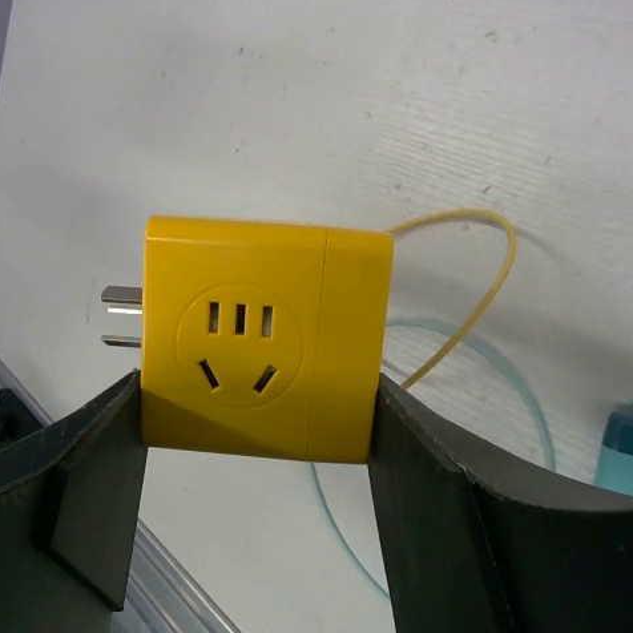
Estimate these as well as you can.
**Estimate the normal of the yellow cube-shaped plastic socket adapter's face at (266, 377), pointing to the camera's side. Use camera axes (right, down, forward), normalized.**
x=0.05, y=0.15, z=-0.99

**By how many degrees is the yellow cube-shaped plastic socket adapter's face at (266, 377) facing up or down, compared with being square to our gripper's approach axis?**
up by 41 degrees

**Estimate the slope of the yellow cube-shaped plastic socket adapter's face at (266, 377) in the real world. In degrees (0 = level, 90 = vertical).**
38 degrees

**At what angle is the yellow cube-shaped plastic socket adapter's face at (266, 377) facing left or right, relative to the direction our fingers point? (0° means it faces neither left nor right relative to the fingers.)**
left by 4 degrees

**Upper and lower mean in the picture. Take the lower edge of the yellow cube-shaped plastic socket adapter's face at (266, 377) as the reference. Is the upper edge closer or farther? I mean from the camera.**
closer

